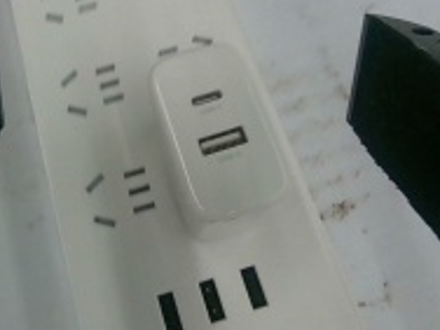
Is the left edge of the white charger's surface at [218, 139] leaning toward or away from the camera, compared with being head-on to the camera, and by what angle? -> 5° toward the camera
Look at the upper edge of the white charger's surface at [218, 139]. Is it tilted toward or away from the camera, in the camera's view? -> Away from the camera
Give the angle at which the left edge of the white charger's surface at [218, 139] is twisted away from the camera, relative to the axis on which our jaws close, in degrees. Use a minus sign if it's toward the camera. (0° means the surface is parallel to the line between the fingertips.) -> 4
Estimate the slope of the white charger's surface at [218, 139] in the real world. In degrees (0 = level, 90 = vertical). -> 2°
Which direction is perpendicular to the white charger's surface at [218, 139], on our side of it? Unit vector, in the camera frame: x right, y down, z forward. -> x=0.09, y=-0.23, z=-0.97
